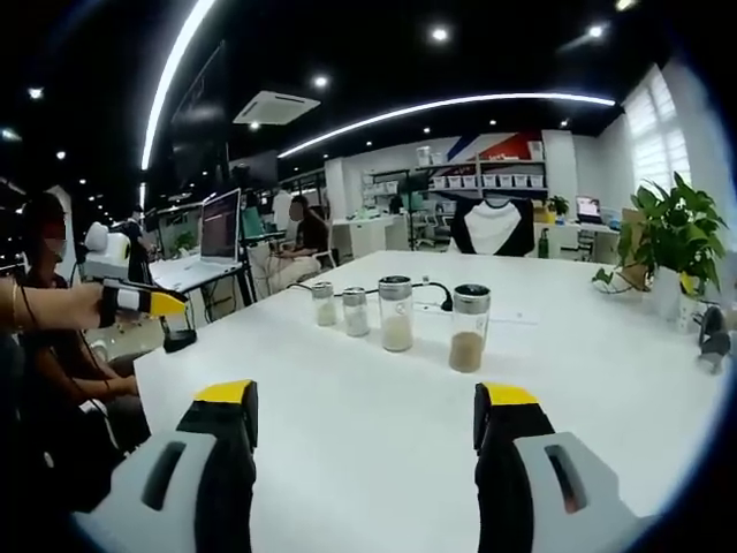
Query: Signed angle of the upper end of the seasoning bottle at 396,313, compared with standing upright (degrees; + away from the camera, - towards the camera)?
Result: 2
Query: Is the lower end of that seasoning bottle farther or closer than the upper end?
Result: farther
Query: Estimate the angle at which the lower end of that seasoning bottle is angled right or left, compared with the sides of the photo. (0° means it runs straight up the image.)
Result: 1 deg right
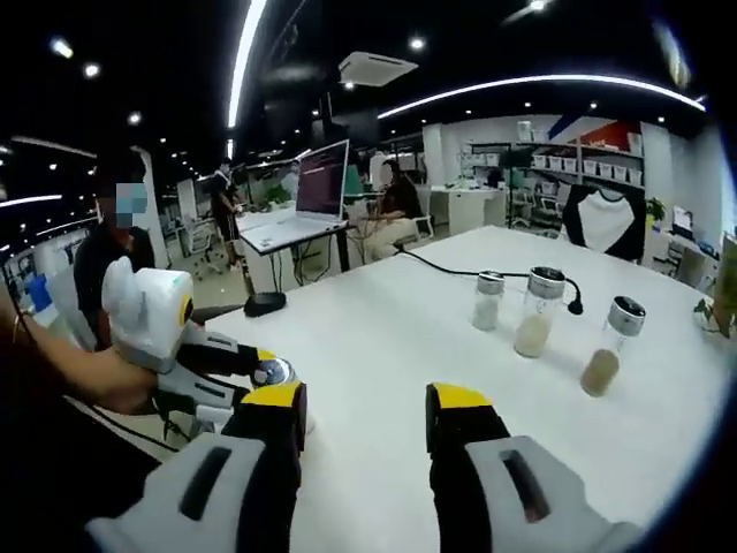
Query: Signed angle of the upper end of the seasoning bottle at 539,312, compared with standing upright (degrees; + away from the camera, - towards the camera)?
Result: 2
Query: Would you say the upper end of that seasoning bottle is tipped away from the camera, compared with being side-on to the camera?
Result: no
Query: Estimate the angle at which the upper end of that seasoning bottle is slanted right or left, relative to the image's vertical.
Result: 17 deg right
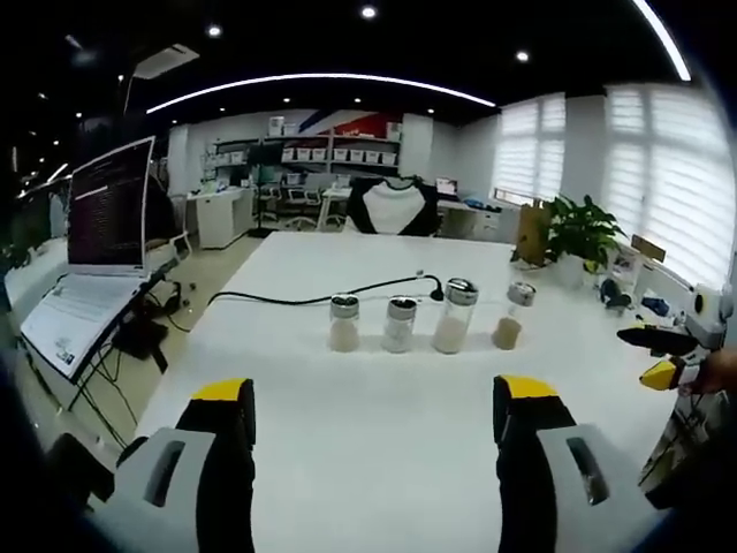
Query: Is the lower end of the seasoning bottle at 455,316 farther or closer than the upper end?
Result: farther
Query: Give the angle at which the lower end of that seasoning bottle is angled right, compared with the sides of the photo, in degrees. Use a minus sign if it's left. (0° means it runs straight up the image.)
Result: -16
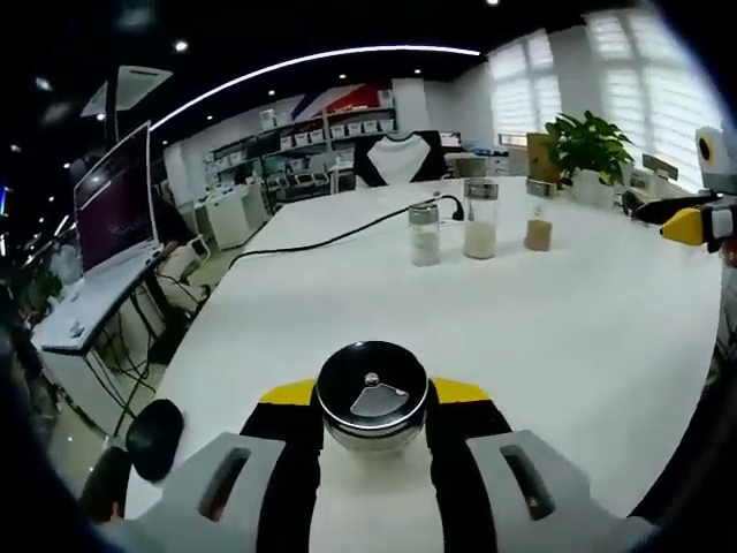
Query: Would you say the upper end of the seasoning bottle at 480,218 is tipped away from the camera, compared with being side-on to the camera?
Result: no
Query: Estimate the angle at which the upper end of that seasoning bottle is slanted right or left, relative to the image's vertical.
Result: 0 deg
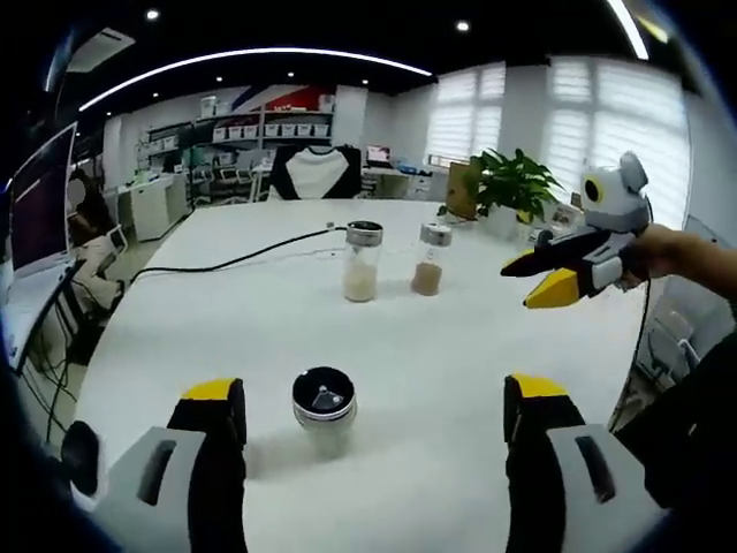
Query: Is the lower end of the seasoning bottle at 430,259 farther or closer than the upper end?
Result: farther
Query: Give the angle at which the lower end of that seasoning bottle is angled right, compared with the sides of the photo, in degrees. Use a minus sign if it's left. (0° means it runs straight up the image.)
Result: -10
